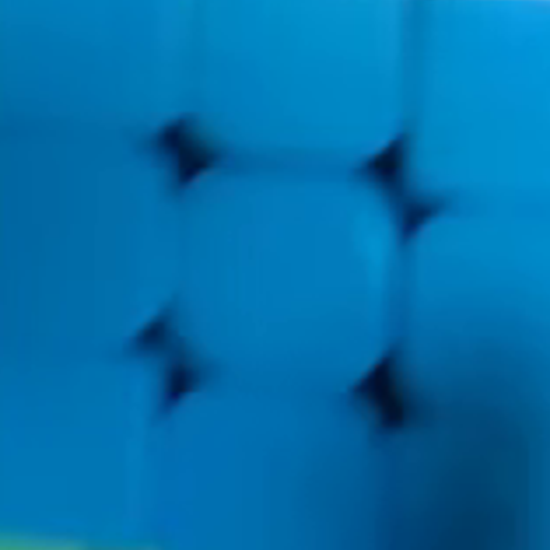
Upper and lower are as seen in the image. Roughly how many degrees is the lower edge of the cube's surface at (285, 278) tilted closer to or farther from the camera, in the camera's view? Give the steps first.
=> Normal (right, down, forward): [-0.05, 0.16, -0.99]
Result: farther from the camera by 10 degrees
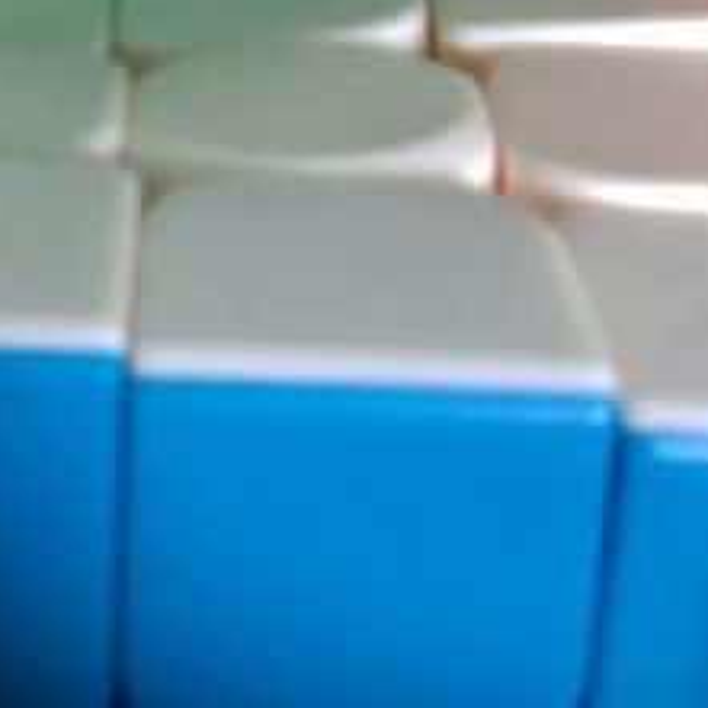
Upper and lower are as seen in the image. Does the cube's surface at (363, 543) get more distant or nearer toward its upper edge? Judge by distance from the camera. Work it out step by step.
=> Normal (right, down, forward): [-0.02, 0.51, -0.86]
Result: nearer
